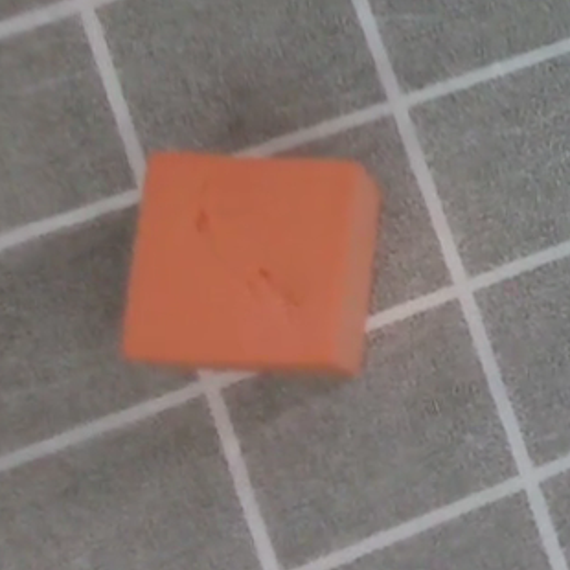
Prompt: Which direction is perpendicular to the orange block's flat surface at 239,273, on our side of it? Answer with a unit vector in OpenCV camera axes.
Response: (-0.14, -0.13, -0.98)

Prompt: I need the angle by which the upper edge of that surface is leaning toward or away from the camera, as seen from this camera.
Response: away from the camera by 8 deg

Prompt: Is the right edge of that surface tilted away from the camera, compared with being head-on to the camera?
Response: no

